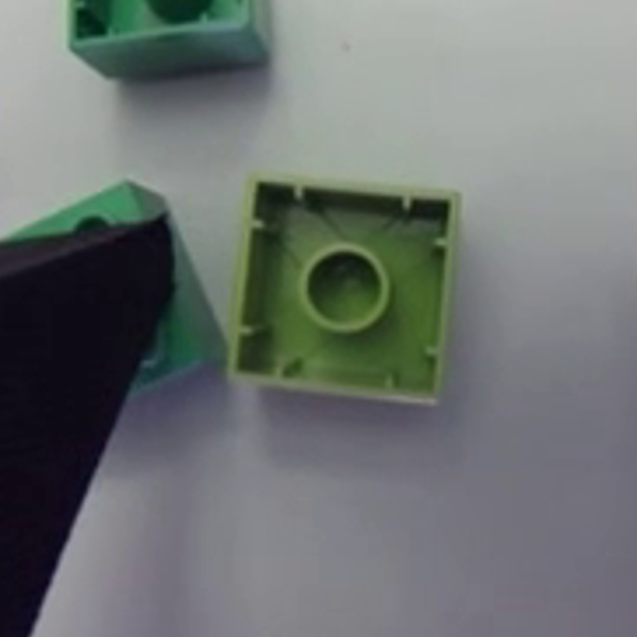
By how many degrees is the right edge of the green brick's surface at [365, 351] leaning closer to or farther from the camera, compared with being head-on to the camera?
closer to the camera by 2°
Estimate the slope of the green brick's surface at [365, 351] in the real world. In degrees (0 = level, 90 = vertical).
4°
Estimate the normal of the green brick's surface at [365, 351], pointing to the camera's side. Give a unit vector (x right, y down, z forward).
x=-0.09, y=-0.04, z=-1.00
